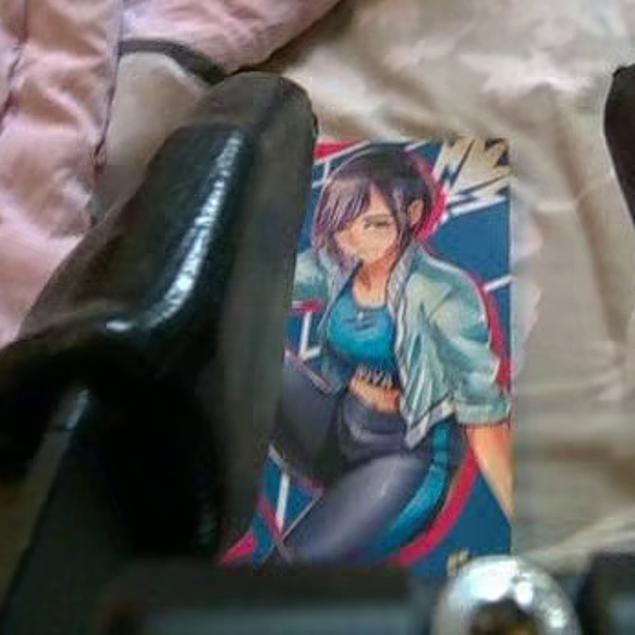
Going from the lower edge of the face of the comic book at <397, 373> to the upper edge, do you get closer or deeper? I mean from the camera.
Deeper
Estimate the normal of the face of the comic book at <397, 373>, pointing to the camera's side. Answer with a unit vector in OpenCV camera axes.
x=-0.19, y=-0.44, z=-0.88
